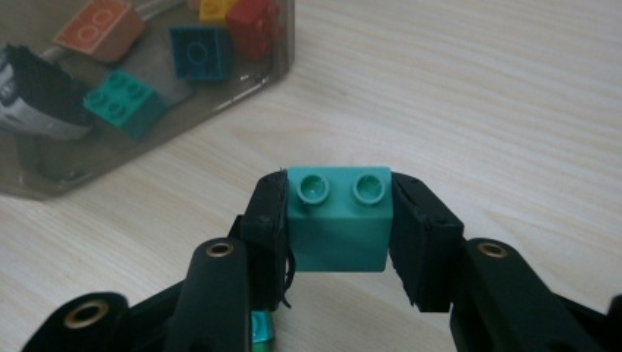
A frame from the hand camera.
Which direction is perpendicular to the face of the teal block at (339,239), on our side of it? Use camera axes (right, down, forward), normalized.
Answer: [-0.02, 0.53, -0.85]
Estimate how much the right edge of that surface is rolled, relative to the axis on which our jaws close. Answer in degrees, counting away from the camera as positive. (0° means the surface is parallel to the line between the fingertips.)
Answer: -1
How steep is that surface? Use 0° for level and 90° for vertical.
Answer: 55 degrees
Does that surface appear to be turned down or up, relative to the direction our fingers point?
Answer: down
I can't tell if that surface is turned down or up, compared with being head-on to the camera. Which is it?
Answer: down
